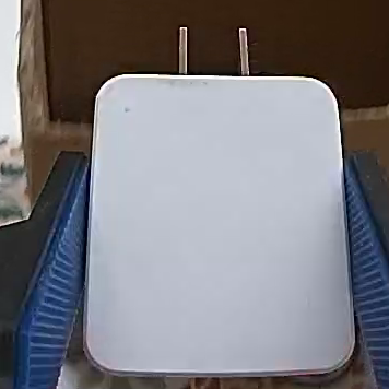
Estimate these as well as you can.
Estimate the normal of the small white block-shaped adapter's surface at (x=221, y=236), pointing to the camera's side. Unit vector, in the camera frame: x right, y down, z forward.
[0.11, -0.20, -0.97]
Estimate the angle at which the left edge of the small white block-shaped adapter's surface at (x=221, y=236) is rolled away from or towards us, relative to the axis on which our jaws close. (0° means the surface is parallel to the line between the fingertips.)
7° towards
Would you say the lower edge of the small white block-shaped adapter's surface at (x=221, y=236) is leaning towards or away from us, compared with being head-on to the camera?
towards
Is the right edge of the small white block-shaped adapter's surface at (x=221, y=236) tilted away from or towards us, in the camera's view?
away
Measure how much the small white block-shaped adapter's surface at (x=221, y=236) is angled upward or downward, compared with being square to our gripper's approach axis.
43° up
